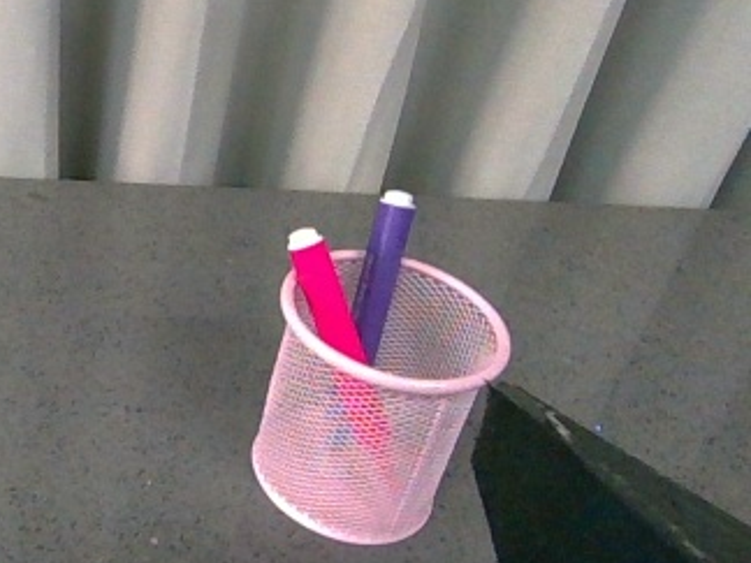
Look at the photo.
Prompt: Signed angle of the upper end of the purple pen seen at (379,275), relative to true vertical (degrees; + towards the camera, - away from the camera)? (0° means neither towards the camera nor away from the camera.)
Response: -5

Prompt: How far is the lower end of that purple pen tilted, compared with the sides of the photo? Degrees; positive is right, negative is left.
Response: -13

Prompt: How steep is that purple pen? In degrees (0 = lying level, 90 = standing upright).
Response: 85 deg

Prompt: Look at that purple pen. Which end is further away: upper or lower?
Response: lower

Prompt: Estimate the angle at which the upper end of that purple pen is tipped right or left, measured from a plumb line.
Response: 3 deg left

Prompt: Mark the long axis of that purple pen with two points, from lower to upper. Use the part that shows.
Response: (360,359) and (399,190)

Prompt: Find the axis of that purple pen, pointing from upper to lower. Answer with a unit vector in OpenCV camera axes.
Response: x=-0.20, y=0.88, z=0.43

